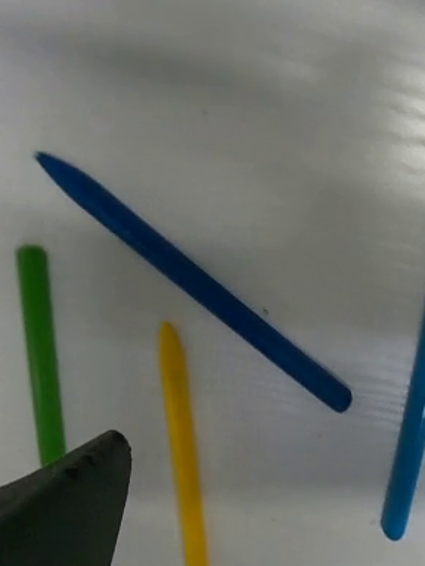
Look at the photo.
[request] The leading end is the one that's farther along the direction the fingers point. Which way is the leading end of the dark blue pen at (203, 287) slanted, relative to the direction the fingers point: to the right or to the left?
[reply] Left
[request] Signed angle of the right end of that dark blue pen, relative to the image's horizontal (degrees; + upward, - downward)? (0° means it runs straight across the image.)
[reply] -39
